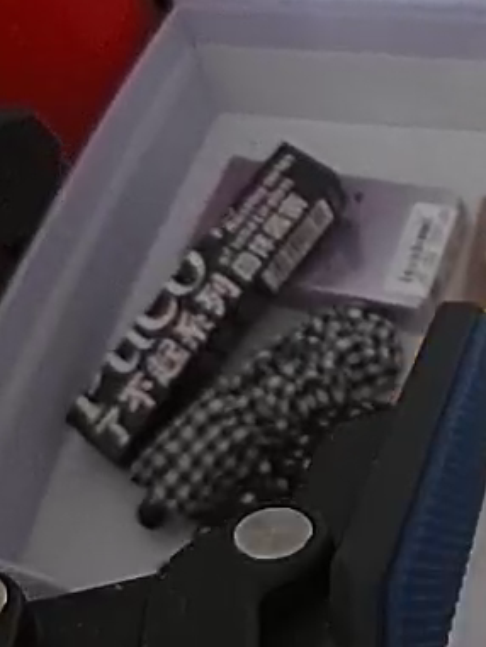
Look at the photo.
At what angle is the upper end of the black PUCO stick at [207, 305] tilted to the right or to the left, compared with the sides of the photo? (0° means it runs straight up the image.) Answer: 39° right
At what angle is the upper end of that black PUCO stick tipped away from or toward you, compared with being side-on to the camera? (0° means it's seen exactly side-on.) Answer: 7° away
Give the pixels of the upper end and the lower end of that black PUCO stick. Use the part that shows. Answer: [323, 164] and [95, 448]
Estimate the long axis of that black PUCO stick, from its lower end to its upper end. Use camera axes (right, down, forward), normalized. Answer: [0.62, -0.77, 0.13]
